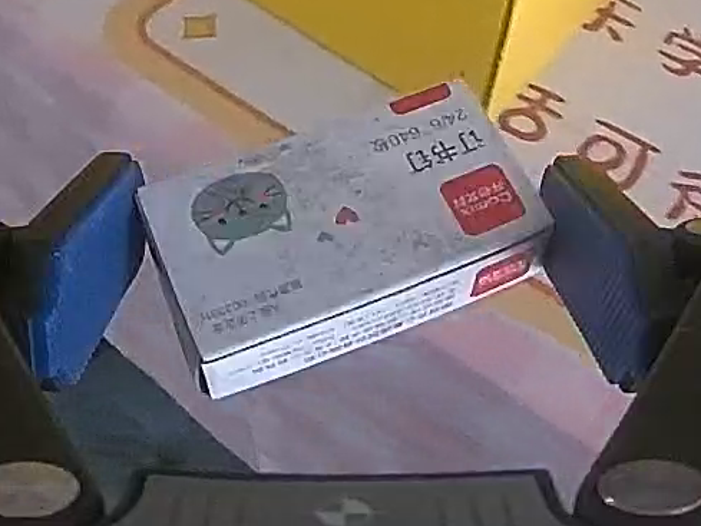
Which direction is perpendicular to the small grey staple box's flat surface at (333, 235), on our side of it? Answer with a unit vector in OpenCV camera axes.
[0.01, -0.57, -0.82]
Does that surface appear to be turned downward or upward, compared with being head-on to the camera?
Up.
